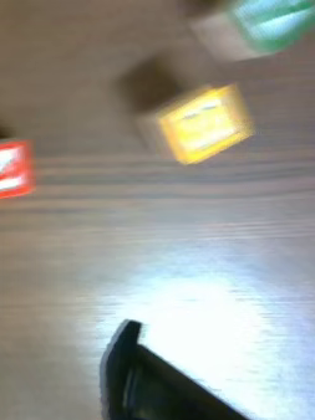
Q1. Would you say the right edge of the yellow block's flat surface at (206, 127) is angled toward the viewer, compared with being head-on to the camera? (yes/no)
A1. No.

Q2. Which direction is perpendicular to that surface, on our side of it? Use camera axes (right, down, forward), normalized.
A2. [0.39, 0.24, -0.89]

